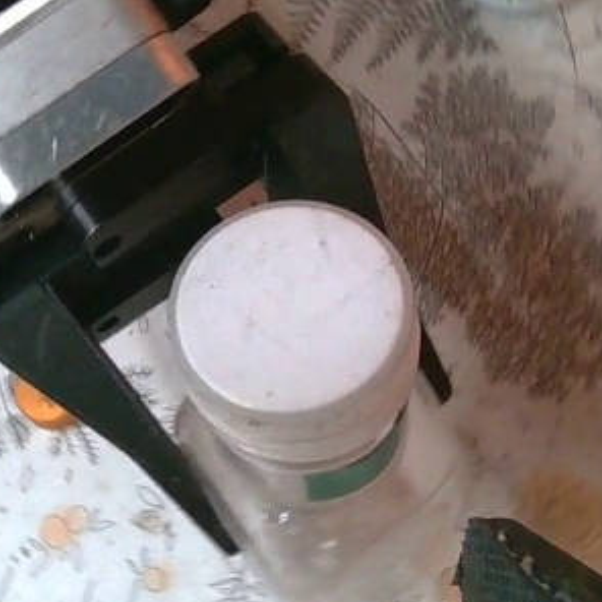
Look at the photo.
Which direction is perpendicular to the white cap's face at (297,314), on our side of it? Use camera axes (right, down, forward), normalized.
x=-0.04, y=-0.37, z=-0.93

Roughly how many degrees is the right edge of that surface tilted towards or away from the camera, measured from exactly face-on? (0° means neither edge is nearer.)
2 degrees towards the camera

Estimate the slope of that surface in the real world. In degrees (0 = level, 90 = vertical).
3 degrees

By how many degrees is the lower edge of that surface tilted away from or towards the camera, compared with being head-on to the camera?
21 degrees towards the camera

